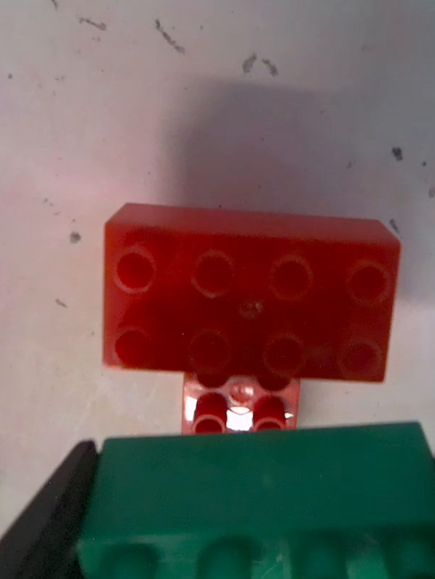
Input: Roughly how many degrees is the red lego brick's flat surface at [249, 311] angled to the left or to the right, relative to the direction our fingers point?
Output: 3 deg to the right
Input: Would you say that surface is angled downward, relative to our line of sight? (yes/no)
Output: Yes
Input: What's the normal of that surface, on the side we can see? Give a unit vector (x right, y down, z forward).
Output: (-0.03, 0.38, -0.92)
